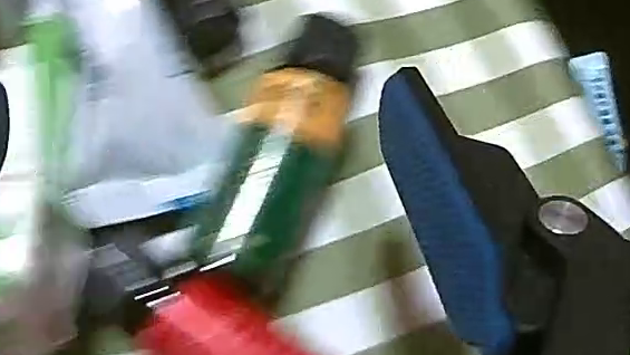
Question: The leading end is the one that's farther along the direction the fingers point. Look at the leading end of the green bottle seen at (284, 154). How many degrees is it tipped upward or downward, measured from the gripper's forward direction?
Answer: Upward by 37°

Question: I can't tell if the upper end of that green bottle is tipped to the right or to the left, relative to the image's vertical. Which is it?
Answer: To the right

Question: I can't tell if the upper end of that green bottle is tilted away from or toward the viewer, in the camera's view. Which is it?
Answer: Away from the viewer

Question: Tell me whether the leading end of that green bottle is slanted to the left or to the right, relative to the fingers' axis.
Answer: To the right

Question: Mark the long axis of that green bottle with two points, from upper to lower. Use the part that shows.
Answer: (334, 19) and (230, 286)

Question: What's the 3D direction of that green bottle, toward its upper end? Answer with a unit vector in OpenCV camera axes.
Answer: (0.31, -0.90, 0.30)

